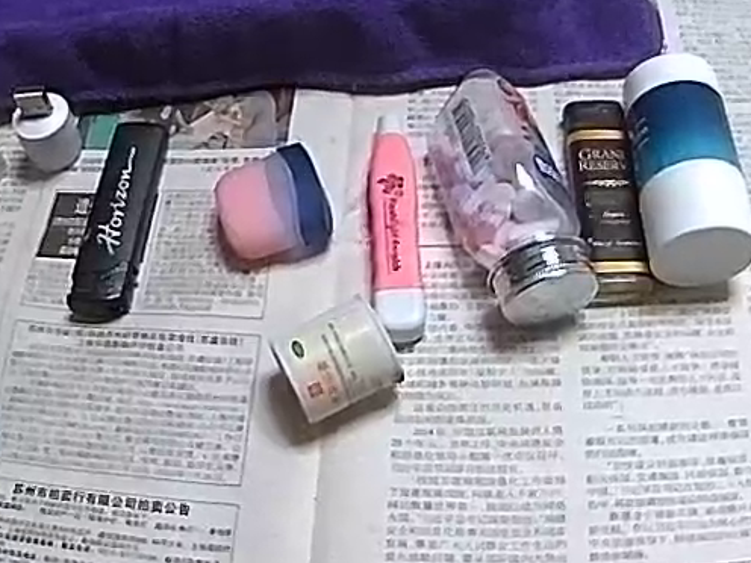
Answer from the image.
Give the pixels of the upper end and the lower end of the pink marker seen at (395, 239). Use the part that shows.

(389, 129) and (400, 349)

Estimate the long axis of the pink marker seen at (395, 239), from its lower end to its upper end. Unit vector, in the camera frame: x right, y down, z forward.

(-0.03, -0.86, 0.51)

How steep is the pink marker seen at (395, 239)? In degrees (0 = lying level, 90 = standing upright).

0°

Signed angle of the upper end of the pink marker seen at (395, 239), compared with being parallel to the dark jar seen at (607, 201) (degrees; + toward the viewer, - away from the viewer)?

0

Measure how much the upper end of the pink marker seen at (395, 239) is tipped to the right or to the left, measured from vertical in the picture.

Left by 3°

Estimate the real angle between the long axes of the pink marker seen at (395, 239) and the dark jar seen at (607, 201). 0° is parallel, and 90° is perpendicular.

0°

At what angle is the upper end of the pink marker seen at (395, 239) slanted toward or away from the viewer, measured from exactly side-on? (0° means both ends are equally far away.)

Away by 34°

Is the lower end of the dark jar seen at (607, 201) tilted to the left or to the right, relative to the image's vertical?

Right

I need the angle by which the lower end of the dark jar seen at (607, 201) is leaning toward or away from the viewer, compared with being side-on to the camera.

Toward by 34°

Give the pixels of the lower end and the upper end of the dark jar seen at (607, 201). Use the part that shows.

(628, 304) and (584, 98)

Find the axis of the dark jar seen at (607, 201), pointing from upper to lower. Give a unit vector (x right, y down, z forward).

(0.02, 0.86, -0.51)

